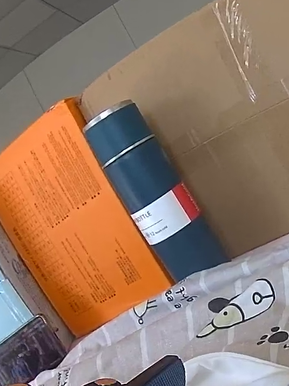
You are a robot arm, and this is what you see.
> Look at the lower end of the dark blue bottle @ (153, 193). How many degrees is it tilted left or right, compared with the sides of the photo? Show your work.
Ends: lower (204, 275); upper (105, 109)
Result: right by 31 degrees
